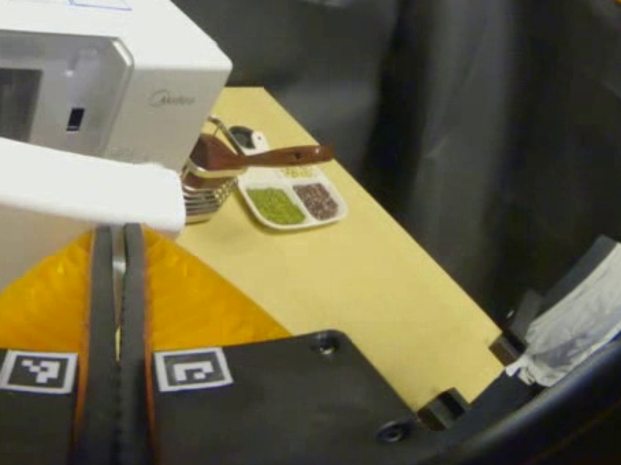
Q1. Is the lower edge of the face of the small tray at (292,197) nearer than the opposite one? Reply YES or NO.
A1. YES

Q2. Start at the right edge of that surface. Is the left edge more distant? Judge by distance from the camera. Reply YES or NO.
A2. NO

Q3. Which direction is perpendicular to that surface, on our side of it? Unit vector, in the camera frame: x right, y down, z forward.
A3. [0.50, -0.48, -0.72]

